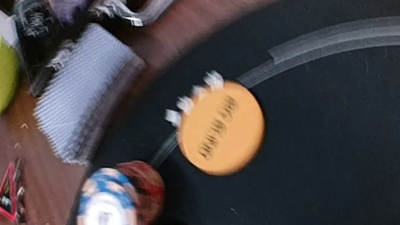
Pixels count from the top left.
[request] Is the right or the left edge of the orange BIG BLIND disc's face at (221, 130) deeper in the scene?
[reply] The left edge.
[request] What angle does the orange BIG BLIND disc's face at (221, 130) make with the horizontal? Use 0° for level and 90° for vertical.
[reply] 1°.
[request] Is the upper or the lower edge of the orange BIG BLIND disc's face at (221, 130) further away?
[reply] The upper edge.
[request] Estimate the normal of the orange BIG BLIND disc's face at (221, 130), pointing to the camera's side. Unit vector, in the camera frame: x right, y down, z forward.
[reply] x=-0.49, y=-0.33, z=-0.80
